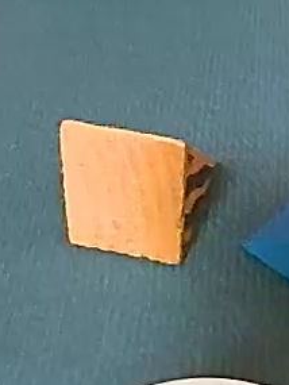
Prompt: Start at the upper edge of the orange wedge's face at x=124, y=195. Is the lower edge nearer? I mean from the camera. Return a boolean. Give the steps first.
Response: Normal (right, down, forward): (-0.27, 0.66, -0.70)
Result: false

